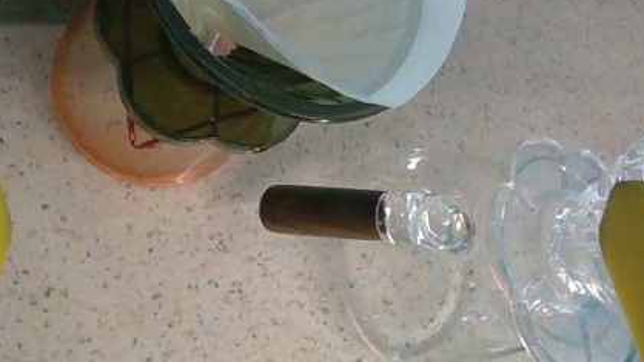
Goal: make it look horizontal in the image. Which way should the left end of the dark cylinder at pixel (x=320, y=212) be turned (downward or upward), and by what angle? Turn it 3° down.
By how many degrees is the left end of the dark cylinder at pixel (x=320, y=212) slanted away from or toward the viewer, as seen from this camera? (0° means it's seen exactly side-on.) 33° away.
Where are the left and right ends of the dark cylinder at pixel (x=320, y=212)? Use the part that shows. (x=259, y=209) and (x=382, y=216)
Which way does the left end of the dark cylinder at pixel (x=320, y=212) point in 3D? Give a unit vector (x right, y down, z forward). [-0.84, -0.01, 0.54]
